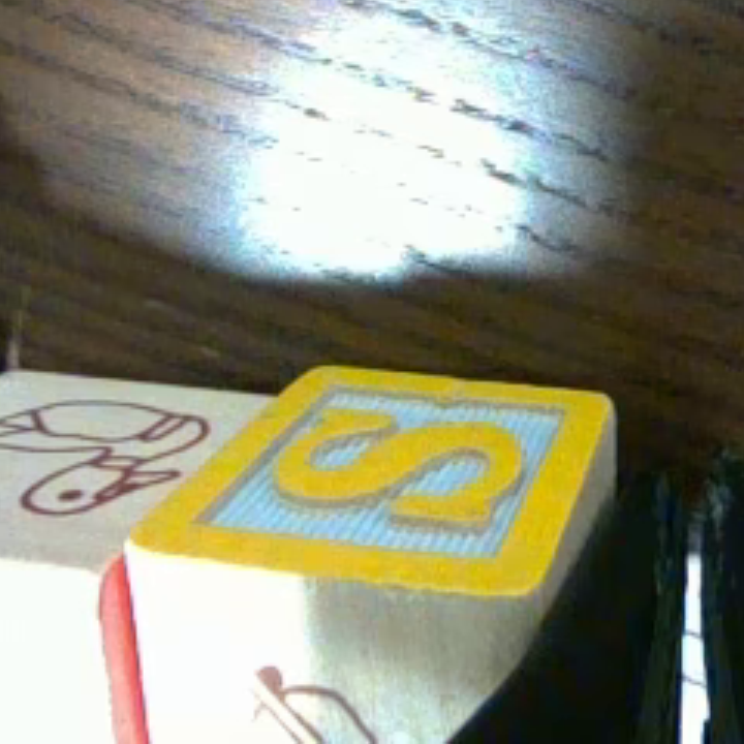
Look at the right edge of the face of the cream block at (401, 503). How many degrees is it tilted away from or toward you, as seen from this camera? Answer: 13° toward.
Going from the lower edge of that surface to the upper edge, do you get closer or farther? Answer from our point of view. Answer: Farther.
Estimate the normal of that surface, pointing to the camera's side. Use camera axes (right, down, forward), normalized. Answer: (-0.17, -0.78, -0.60)
